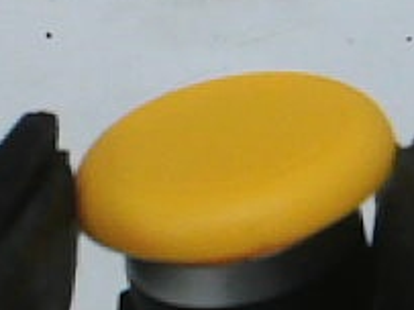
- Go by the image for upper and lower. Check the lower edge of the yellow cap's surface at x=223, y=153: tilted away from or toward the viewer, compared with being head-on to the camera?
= Toward the viewer
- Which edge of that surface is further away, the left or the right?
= The left edge
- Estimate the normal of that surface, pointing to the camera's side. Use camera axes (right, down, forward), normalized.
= (-0.15, -0.86, -0.50)
